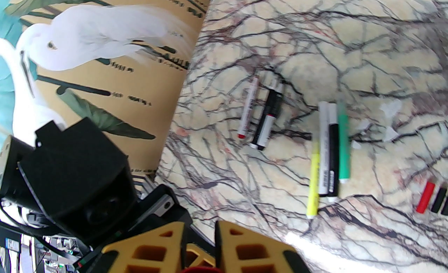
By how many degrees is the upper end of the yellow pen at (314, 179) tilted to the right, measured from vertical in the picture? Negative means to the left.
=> 3
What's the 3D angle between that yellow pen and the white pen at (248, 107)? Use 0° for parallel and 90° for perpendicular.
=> 13 degrees
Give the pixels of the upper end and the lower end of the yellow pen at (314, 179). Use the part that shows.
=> (315, 140) and (311, 218)
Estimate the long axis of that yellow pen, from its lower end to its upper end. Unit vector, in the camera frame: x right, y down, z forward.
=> [0.08, -0.97, 0.21]
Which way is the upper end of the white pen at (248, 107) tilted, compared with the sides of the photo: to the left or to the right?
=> To the right
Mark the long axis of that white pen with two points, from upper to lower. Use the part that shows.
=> (255, 75) and (240, 138)
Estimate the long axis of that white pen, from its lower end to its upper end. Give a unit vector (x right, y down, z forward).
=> [0.25, -0.96, 0.06]
